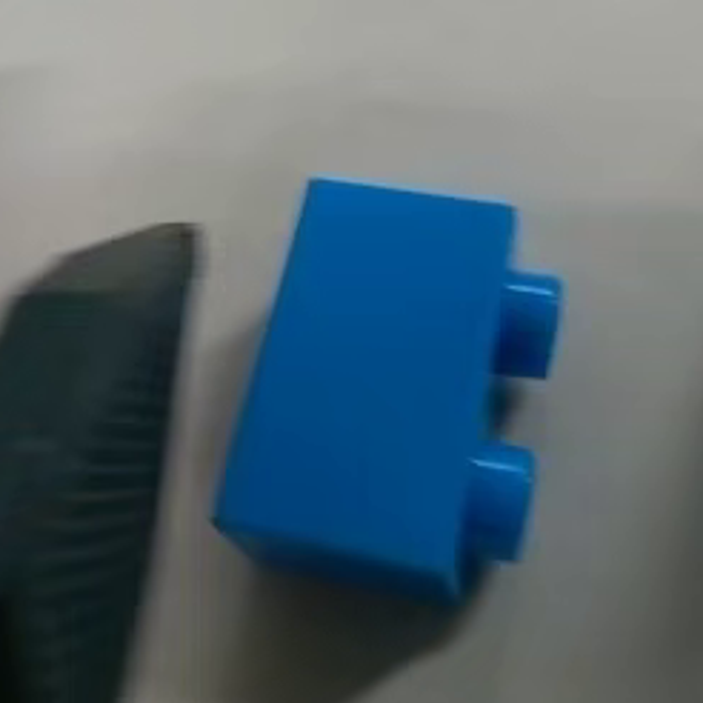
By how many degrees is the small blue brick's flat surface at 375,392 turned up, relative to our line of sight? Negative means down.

21

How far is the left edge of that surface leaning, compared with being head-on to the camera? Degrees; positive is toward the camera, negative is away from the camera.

-8

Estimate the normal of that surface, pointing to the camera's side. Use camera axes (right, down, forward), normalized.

[-0.14, -0.38, -0.91]

